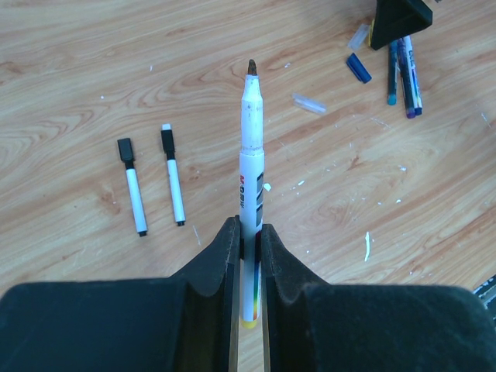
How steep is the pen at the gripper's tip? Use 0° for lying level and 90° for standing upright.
35°
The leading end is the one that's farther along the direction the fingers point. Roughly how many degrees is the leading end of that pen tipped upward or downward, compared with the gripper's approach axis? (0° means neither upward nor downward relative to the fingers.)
64° up
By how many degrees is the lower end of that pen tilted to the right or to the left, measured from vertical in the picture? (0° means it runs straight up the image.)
1° left
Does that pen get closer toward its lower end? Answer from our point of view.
no
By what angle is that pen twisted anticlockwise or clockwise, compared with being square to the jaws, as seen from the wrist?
0°
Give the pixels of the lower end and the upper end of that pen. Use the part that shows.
x=250, y=328 and x=253, y=60
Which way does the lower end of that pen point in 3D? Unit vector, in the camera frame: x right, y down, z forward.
(-0.01, 0.92, 0.39)
